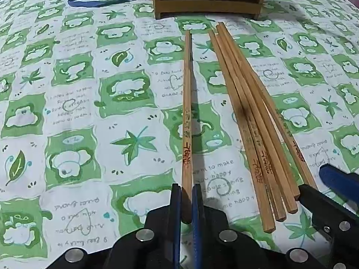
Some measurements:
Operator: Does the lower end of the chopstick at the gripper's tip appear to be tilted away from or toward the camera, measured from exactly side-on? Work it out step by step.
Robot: Ends: lower (x=186, y=223); upper (x=187, y=30)
Axis, upper to lower (right, down, forward): x=-0.03, y=0.81, z=-0.58
Result: toward
